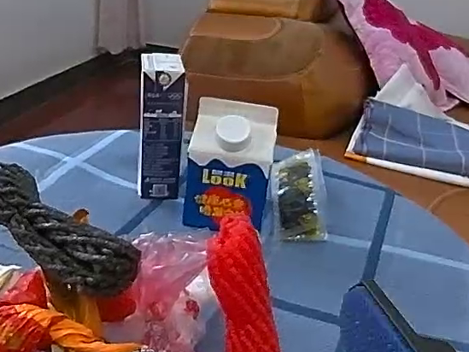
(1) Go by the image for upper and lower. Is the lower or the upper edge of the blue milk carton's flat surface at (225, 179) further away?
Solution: the lower edge
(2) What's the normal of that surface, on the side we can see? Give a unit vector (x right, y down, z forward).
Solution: [-0.09, 0.44, -0.89]
